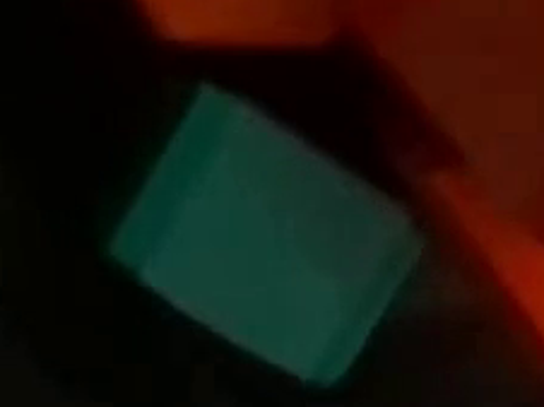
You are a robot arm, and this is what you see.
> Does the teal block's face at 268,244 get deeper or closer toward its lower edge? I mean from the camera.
deeper
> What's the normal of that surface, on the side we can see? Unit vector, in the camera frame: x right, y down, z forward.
(0.12, 0.22, -0.97)
